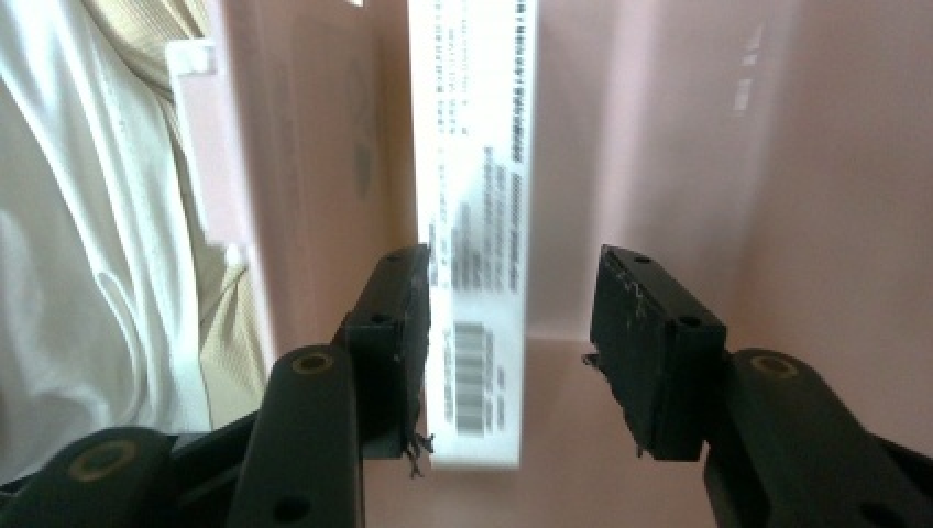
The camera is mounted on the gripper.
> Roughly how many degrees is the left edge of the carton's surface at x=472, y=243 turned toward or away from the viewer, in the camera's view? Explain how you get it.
Normal (right, down, forward): (-0.10, 0.36, -0.93)
Result: away from the viewer by 5 degrees
